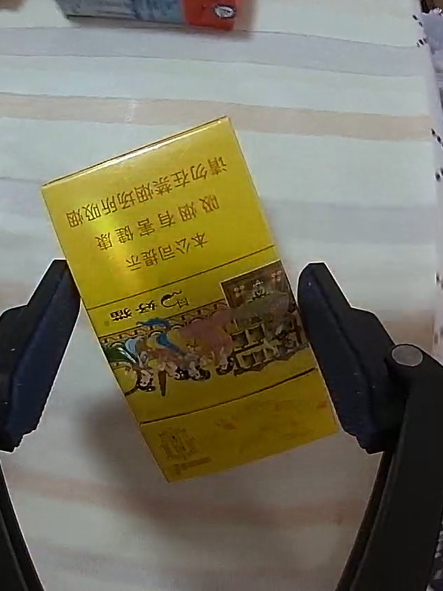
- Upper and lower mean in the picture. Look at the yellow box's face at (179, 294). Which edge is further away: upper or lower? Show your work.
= Normal (right, down, forward): (0.08, 0.16, -0.98)
Result: Lower.
